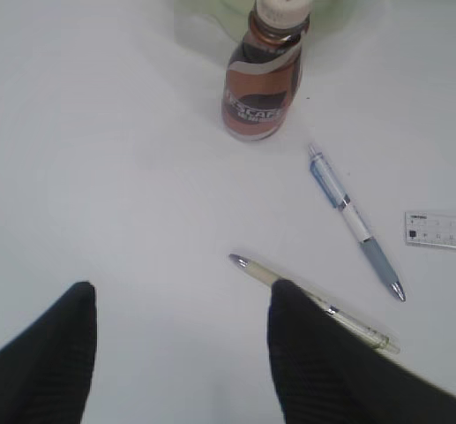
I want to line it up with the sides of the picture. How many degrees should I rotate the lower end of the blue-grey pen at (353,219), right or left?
Turn it left by 33°.
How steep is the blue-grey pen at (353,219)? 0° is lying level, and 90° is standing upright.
0°.
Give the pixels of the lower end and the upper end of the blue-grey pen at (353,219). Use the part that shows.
(404,300) and (306,146)
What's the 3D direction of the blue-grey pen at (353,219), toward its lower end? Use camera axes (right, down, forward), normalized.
[0.48, 0.87, -0.14]
